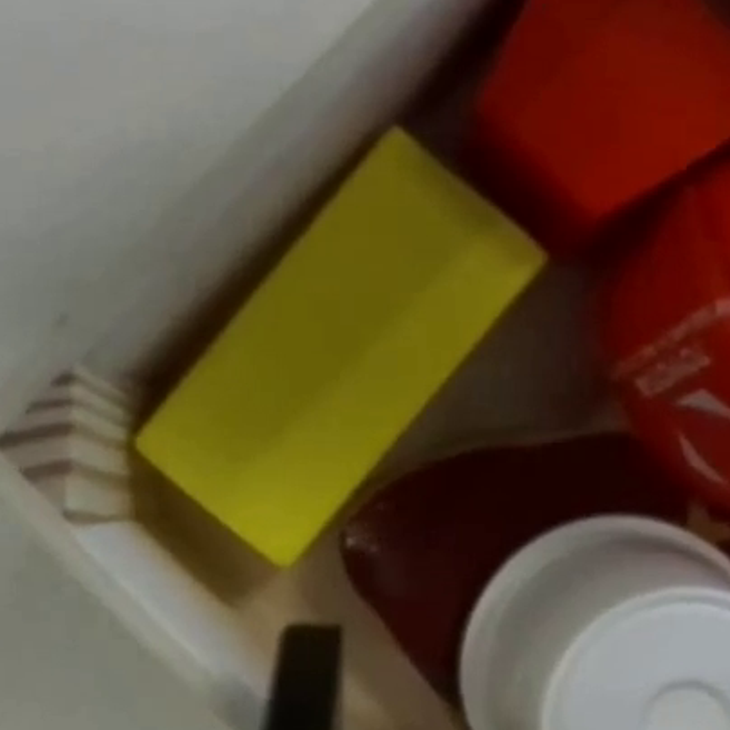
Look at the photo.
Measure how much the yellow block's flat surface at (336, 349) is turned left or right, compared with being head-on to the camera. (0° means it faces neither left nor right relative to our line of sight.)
0 degrees
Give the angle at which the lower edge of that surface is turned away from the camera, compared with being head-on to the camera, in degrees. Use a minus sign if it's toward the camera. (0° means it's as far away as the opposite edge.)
-3
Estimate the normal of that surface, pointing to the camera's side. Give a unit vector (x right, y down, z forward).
x=0.02, y=-0.05, z=-1.00
